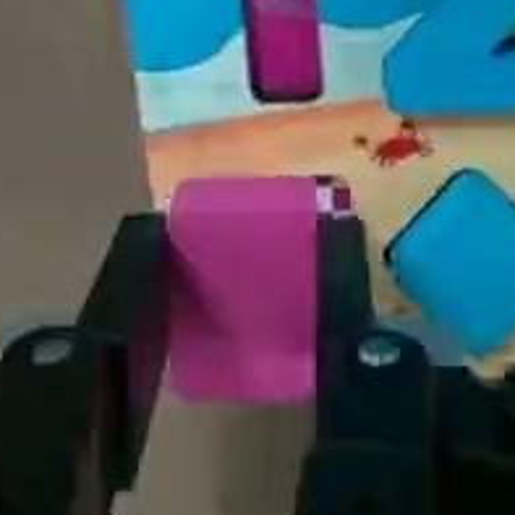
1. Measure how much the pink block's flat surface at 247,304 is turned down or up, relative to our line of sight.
33 deg down
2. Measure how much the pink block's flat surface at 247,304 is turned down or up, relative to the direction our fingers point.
6 deg down
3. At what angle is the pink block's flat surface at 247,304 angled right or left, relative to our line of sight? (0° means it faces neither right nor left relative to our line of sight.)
3 deg left
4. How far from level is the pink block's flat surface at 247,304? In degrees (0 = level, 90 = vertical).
5 deg
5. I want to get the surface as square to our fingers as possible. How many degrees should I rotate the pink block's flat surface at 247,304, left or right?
turn it 1 deg left
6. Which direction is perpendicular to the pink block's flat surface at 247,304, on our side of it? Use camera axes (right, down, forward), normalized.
[-0.04, 0.51, -0.86]
